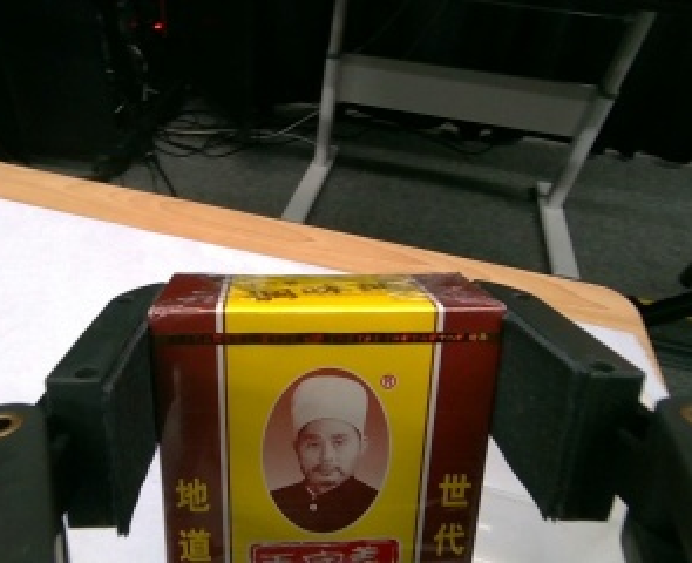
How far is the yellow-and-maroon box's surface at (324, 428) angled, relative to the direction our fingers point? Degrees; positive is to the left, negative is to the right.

-2

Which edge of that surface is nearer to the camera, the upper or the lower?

upper

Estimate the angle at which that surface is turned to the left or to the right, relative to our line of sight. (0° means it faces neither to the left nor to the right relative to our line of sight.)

right by 8 deg

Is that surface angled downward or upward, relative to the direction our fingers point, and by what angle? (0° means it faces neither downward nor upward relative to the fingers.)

up by 4 deg

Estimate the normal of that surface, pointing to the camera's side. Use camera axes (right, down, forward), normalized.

[0.16, 0.24, -0.96]

